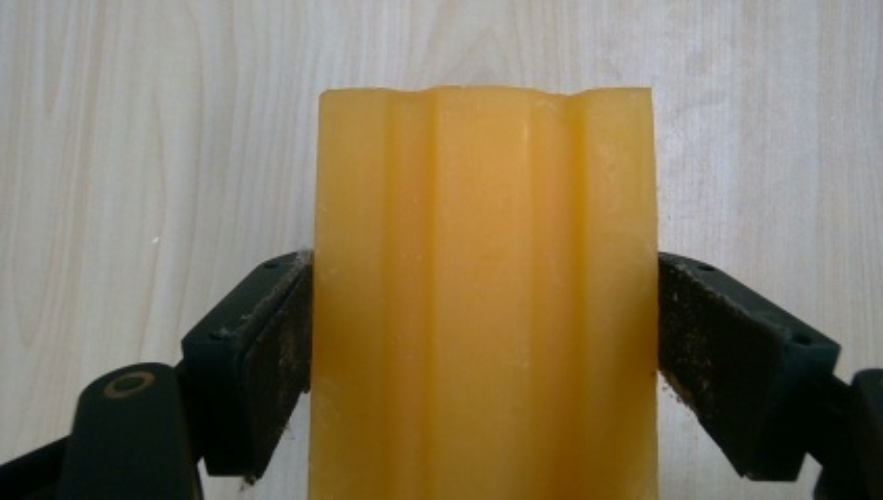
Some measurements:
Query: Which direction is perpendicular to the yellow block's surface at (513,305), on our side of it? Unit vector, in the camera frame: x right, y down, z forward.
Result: (0.04, -0.04, -1.00)
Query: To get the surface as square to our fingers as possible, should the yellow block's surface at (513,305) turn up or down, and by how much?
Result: turn it down by 20 deg
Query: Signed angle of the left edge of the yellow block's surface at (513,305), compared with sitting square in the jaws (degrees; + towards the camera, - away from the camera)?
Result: 2
